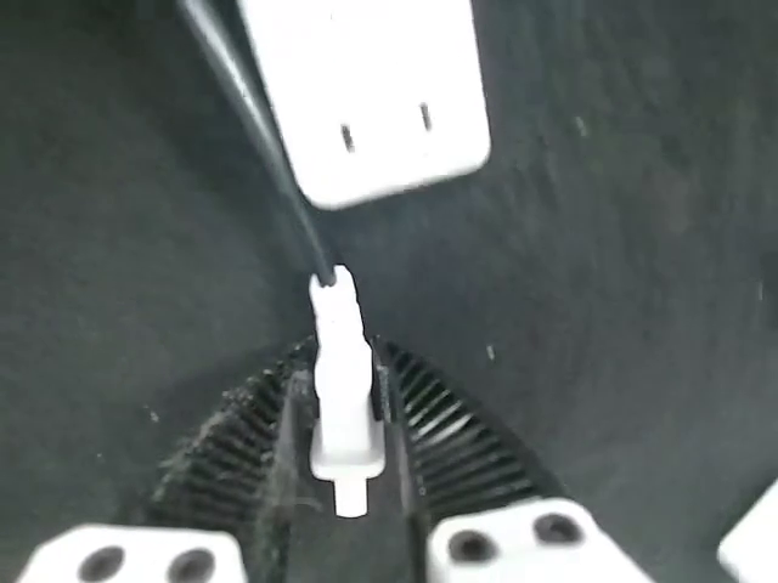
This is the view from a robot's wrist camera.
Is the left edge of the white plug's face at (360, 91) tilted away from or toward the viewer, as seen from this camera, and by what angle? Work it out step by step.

Normal (right, down, forward): x=0.15, y=0.45, z=-0.88
Result: Toward by 6°.

